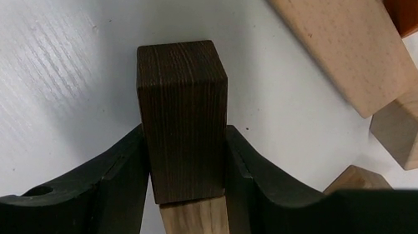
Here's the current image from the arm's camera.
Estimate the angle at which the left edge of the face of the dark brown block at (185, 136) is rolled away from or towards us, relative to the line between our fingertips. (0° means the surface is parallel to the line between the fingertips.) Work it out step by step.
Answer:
Normal (right, down, forward): [0.18, 0.62, -0.77]
Line between the fingertips: [1.00, 0.00, 0.02]
Result: 9 degrees towards
